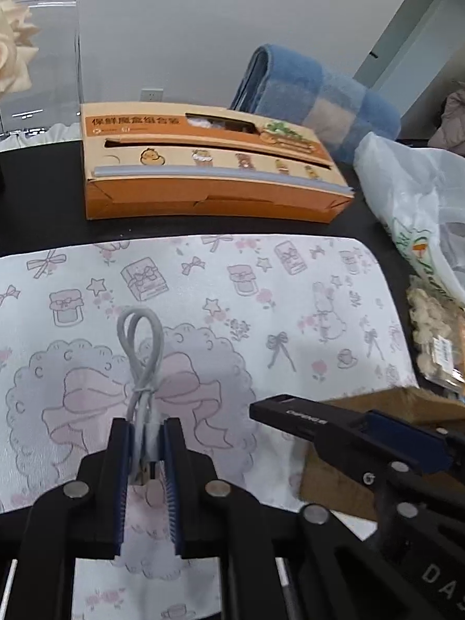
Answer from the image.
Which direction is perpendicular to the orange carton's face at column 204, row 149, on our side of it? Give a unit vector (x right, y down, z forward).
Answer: [0.40, -0.34, -0.85]
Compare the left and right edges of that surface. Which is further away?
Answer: The right edge
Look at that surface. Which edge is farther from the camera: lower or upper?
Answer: The upper edge
